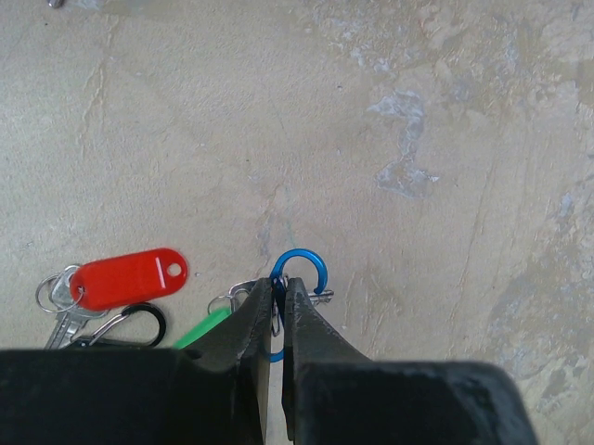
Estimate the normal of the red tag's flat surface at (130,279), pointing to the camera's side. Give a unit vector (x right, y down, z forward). x=0.30, y=0.00, z=-0.95
